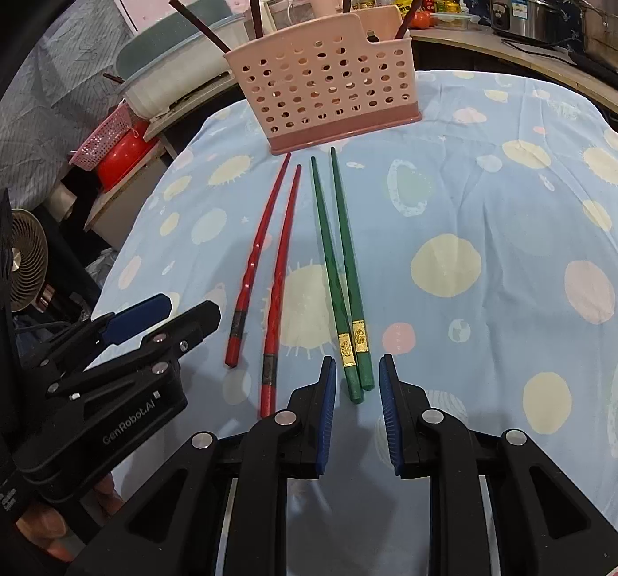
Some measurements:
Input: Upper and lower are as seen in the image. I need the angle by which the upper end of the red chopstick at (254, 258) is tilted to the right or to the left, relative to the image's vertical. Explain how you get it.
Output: Ends: upper (290, 152); lower (230, 367)
Result: 16° right
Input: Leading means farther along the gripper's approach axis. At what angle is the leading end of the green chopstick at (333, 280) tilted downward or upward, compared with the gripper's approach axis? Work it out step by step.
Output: Ends: upper (313, 156); lower (357, 403)
Axis, lower to upper (right, down, forward): [-0.10, -0.82, 0.56]
Fingers: [0.16, -0.22, 0.96]
Result: 44° up
